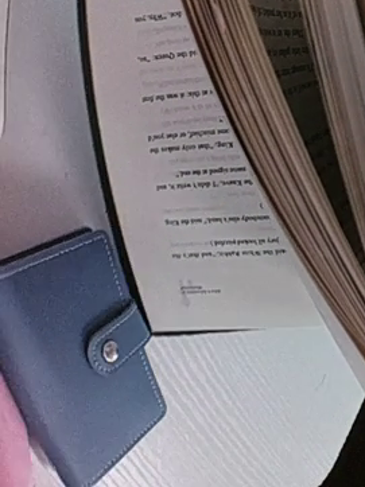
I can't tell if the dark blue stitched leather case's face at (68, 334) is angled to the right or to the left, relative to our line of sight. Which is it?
to the right
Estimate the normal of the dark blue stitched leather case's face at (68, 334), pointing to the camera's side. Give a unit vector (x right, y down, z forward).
[0.51, -0.02, -0.86]
